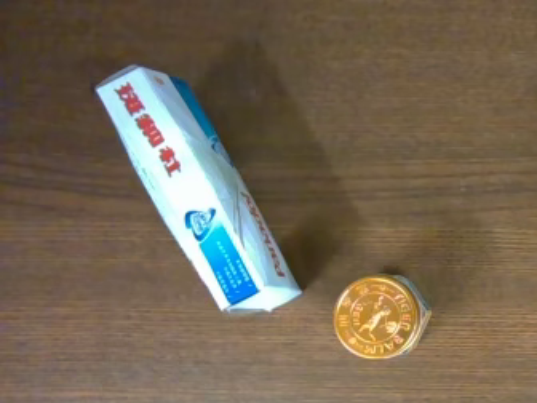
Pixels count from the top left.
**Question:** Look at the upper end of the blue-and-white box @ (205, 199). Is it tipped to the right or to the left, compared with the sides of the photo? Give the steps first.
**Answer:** Ends: upper (135, 65); lower (264, 312)
Result: left

